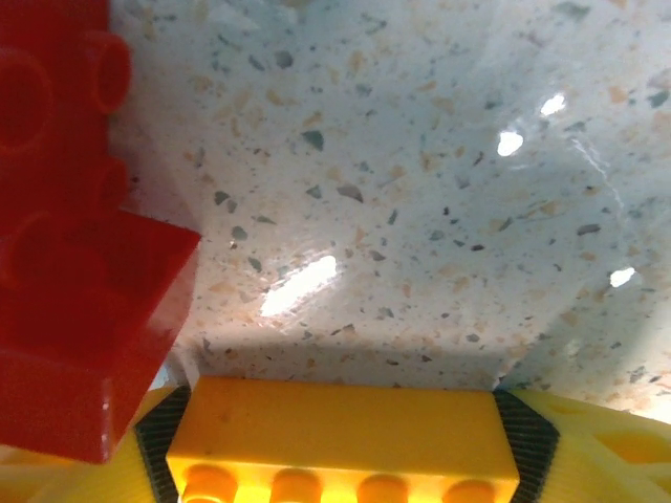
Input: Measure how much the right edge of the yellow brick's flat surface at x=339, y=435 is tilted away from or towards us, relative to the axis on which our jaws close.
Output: 3° away.
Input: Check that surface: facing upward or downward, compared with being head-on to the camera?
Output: Up.
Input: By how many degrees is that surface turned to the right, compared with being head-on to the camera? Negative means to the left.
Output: 2
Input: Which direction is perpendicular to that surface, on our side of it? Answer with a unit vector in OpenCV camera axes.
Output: [0.03, -0.82, -0.57]
